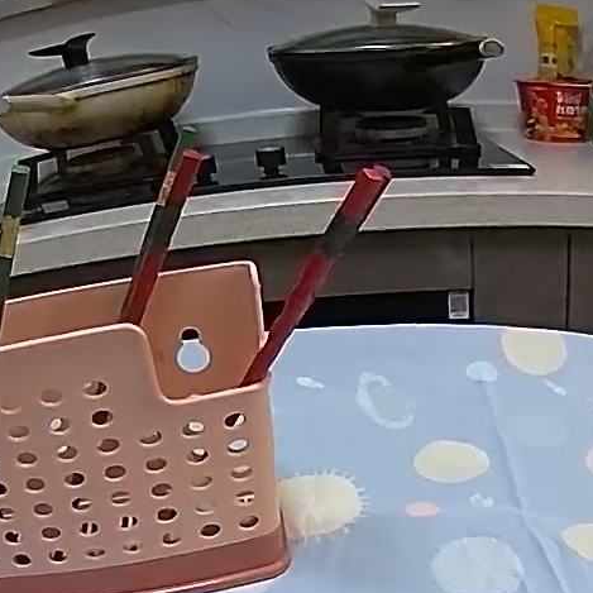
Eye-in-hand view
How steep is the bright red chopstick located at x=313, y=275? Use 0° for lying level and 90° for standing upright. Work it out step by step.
Ends: upper x=381, y=165; lower x=247, y=386
Axis, lower to upper (right, down, forward): [0.42, -0.72, -0.55]
Up: [-0.09, -0.94, -0.33]
Result: 56 degrees
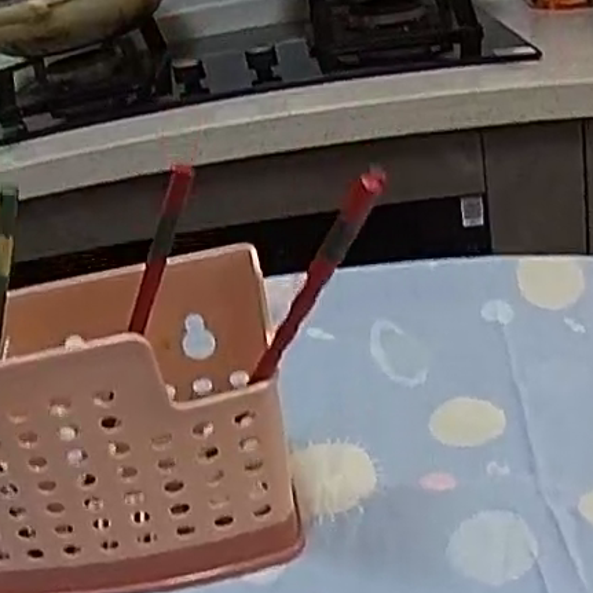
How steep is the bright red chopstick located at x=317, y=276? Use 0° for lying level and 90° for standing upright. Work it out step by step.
Ends: upper x=379, y=167; lower x=254, y=385
Axis, lower to upper (right, down, forward): [0.37, -0.65, -0.67]
Up: [-0.14, -0.87, -0.47]
Result: 56 degrees
